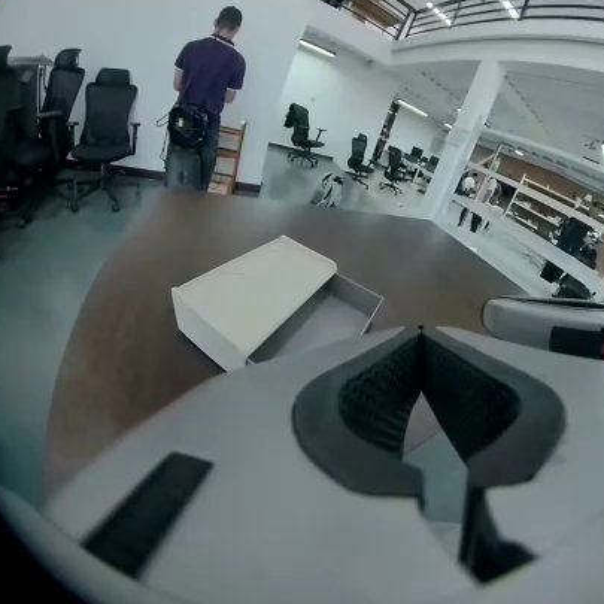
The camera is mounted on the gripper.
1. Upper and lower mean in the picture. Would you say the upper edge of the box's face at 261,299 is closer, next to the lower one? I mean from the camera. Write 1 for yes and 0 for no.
0
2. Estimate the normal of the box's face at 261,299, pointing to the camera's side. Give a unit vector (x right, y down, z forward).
[0.16, -0.69, -0.71]
